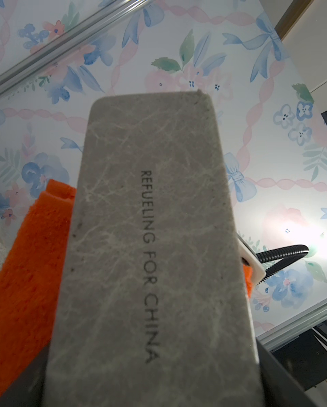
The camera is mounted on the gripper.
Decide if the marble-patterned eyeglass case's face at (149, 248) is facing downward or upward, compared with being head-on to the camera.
Up

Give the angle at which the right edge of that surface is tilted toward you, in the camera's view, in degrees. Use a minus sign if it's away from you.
3

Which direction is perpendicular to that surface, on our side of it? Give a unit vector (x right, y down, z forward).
x=0.00, y=-0.47, z=-0.88

